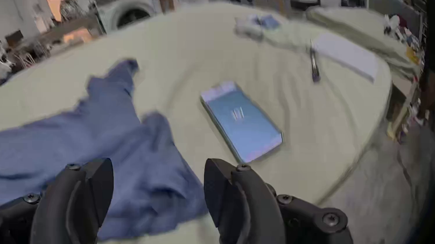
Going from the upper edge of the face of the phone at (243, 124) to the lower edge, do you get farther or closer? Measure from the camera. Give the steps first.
Normal (right, down, forward): x=-0.03, y=-0.63, z=-0.78
Result: closer
